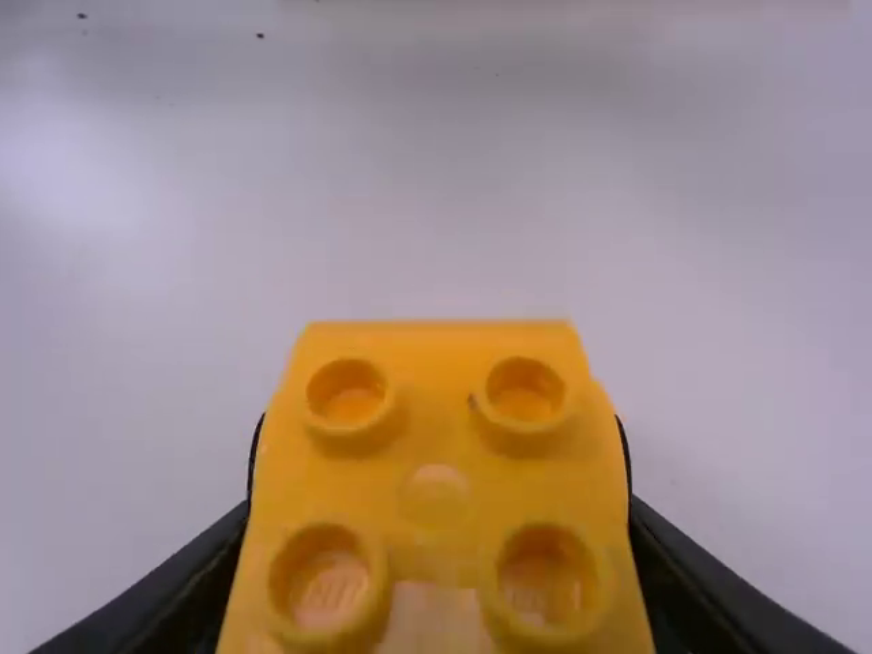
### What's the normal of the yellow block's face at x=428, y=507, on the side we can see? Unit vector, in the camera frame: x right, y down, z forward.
[-0.02, -0.55, -0.83]

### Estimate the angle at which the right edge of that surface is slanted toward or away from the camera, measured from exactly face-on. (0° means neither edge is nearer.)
Toward by 2°.

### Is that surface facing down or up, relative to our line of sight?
Up.

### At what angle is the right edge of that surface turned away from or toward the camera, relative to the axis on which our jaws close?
0°.

